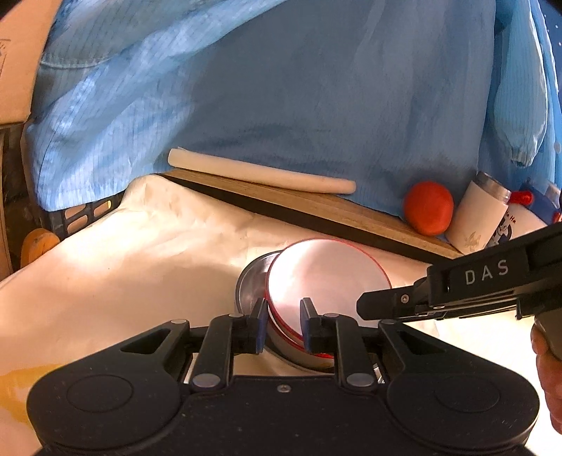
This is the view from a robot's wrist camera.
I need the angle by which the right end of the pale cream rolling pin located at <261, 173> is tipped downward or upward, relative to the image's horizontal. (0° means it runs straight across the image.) 10 degrees down
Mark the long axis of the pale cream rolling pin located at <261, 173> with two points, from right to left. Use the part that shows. <354, 193> and <167, 160>
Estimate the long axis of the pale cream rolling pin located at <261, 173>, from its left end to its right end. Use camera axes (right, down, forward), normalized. [0.97, 0.15, 0.19]
